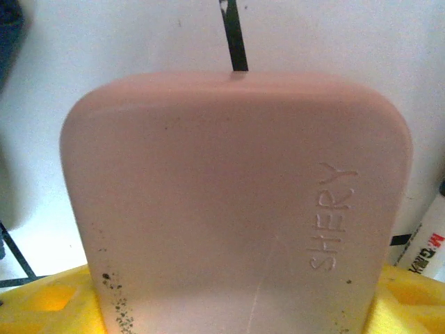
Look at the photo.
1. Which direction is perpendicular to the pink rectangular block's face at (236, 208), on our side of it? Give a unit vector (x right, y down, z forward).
(-0.02, 0.40, -0.92)
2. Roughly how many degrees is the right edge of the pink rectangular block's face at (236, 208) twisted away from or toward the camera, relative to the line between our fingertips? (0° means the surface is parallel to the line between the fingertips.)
1 degree toward
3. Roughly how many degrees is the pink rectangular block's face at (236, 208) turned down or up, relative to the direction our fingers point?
3 degrees up
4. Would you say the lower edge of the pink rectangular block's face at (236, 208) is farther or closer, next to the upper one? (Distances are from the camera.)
farther
